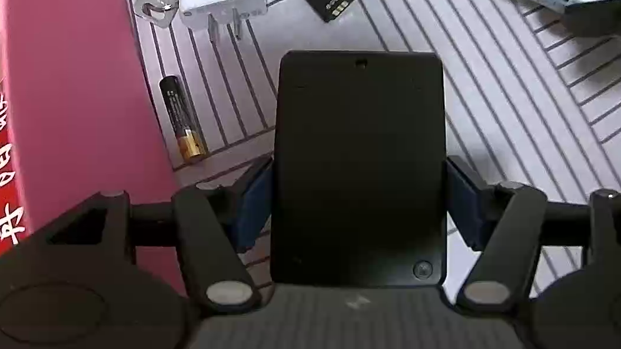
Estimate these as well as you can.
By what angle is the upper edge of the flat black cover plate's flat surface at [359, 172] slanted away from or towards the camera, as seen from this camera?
7 degrees away
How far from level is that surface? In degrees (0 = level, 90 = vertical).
1 degree
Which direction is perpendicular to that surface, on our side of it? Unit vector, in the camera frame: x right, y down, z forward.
x=-0.12, y=-0.12, z=-0.98
